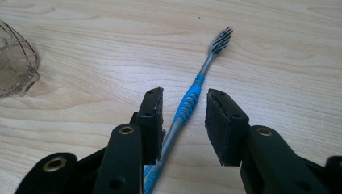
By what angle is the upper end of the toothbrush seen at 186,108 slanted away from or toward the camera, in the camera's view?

20 deg away from the camera

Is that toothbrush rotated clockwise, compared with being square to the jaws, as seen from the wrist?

yes

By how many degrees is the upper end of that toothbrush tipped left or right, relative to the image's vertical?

26 deg right

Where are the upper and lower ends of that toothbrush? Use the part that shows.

226,25 and 144,193

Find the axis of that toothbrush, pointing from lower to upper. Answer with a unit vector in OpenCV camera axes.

[0.45, -0.84, 0.29]

